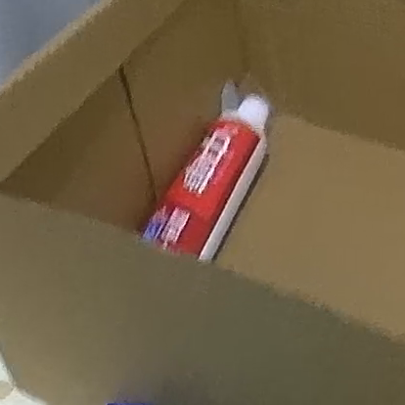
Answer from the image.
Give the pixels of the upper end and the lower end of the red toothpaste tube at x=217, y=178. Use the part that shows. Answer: x=262, y=98 and x=171, y=257
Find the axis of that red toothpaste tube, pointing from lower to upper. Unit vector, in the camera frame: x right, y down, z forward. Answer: [0.42, -0.68, 0.60]
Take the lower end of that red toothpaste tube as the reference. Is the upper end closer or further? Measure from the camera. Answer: Further.
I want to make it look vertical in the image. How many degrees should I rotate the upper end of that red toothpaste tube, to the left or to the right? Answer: Turn it to the left by 30 deg.
